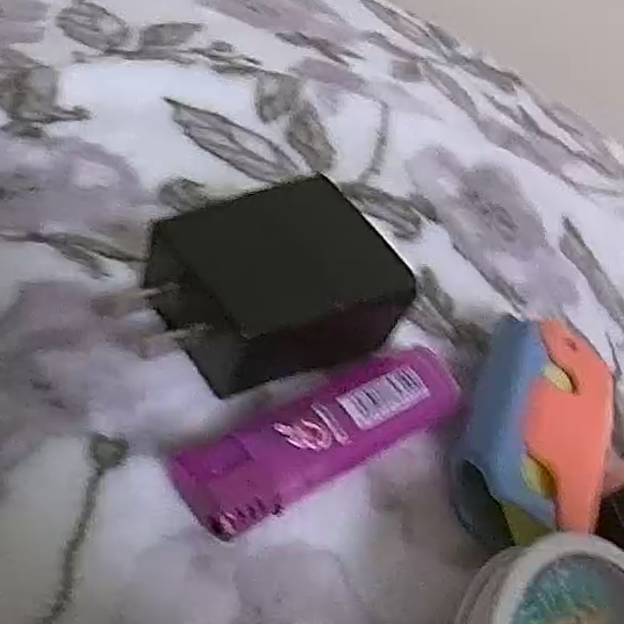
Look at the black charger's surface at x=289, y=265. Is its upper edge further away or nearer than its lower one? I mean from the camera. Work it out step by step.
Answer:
Normal (right, down, forward): (0.30, -0.58, -0.76)
Result: further away
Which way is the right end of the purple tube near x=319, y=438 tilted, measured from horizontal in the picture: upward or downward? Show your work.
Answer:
Ends: right x=451, y=370; left x=186, y=508
Result: up
